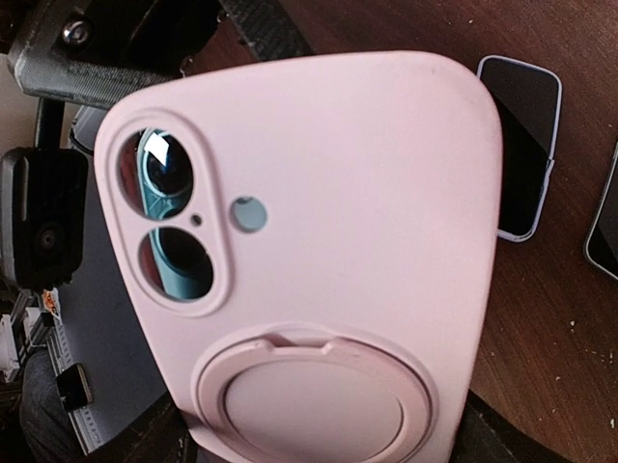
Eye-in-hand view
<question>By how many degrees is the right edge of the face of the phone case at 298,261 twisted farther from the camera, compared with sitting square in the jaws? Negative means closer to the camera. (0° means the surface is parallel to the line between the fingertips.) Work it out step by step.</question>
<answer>Normal (right, down, forward): [-0.11, 0.30, -0.95]
Line between the fingertips: [1.00, -0.02, -0.03]
Result: -5</answer>
